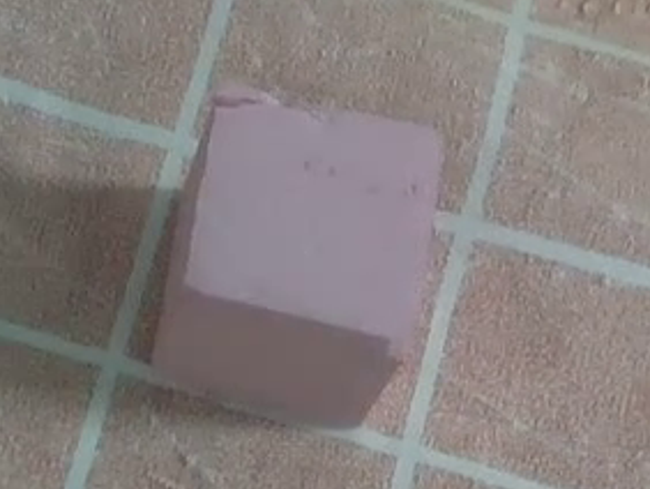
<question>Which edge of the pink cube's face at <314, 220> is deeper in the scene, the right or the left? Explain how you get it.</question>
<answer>Normal (right, down, forward): [0.24, -0.44, -0.86]
Result: the right edge</answer>
